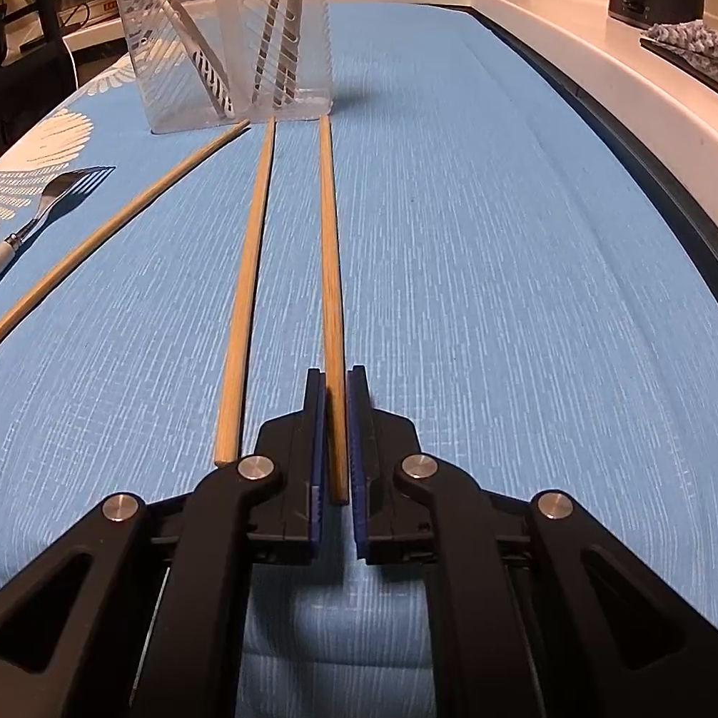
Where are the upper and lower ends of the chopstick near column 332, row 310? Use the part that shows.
column 324, row 116 and column 341, row 504
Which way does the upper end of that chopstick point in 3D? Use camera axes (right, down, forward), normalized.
[-0.07, -0.79, 0.61]
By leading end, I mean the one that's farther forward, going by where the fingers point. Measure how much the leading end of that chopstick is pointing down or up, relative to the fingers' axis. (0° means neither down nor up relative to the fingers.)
27° up
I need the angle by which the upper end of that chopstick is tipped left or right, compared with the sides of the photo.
3° left
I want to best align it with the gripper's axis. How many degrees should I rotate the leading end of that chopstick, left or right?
turn it 2° right
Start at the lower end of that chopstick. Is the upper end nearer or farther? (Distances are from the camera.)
farther
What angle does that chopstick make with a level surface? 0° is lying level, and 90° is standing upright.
1°
